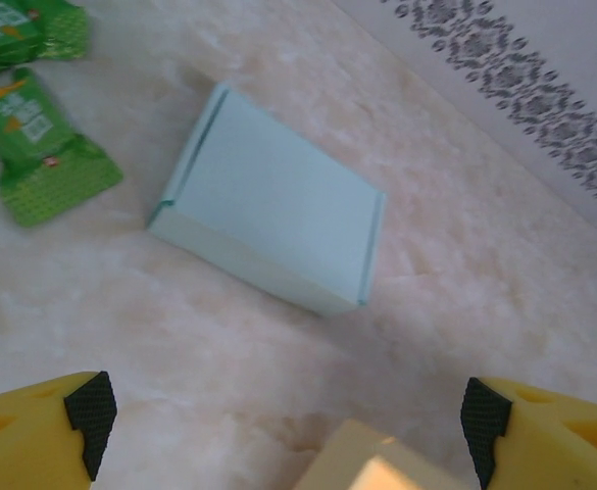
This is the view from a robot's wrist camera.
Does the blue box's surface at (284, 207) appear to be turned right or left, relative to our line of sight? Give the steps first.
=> Normal (right, down, forward): (0.54, -0.28, -0.79)
Result: Right
